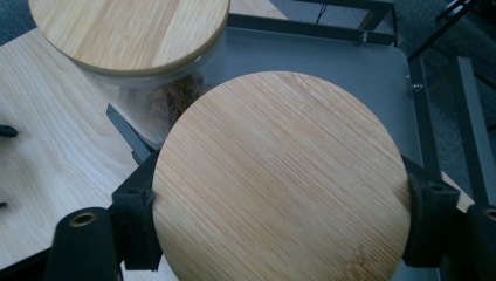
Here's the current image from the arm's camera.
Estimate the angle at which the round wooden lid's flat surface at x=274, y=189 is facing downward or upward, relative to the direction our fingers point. 27 deg up
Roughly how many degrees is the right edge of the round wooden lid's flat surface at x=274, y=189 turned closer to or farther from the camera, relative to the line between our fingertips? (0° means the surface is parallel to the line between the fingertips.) 0 deg
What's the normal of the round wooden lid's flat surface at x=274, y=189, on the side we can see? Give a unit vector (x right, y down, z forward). (0.00, -0.15, -0.99)
